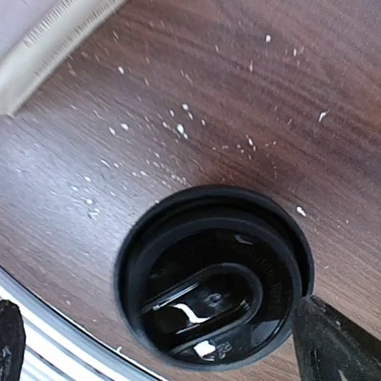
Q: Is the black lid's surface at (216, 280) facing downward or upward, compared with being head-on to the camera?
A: downward
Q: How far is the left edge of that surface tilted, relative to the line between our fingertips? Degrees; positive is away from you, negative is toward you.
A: 10
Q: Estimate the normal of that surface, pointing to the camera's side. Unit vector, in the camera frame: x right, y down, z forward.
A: (-0.08, 0.08, -0.99)
